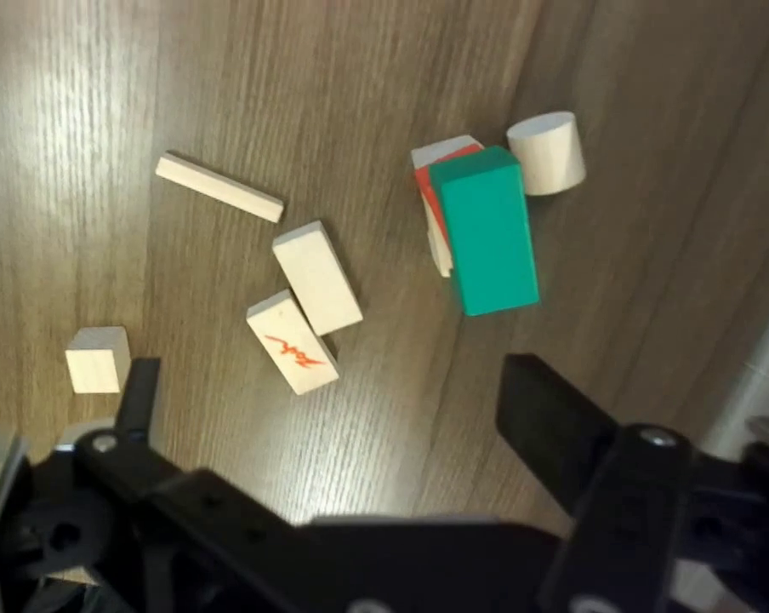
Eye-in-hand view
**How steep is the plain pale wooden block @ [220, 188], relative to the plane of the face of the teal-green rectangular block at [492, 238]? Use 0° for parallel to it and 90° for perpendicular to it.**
1 degree

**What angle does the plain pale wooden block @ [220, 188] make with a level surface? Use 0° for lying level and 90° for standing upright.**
0 degrees

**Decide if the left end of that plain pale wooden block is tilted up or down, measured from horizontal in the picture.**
Up

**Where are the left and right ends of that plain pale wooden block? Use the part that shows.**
[158, 161] and [280, 214]

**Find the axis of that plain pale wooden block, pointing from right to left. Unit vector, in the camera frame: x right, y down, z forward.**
x=-0.87, y=-0.38, z=-0.31

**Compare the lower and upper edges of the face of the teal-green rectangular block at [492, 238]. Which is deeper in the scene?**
The lower edge

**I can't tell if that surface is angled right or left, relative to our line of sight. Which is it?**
Right

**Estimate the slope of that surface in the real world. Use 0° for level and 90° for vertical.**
2 degrees

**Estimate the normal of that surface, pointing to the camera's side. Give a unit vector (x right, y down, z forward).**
x=0.11, y=0.44, z=-0.89

